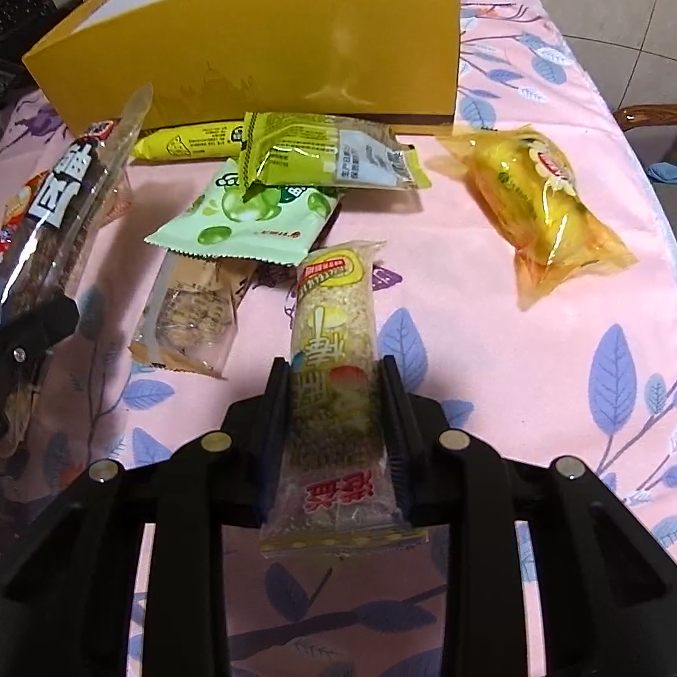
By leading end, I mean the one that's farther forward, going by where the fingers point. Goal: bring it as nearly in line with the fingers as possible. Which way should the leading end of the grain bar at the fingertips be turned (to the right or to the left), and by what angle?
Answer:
Turn it 2 degrees to the right
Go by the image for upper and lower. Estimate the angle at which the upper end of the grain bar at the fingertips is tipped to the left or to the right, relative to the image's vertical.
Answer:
2 degrees to the left
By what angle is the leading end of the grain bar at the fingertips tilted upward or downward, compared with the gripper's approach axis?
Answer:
28 degrees upward
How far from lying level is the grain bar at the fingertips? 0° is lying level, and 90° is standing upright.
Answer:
18 degrees
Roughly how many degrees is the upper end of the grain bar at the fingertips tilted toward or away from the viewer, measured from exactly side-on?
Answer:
34 degrees away from the viewer
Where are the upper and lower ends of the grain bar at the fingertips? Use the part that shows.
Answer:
(328, 240) and (336, 553)
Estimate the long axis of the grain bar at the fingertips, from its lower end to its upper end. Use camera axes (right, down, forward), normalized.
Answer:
[-0.03, -0.80, 0.60]
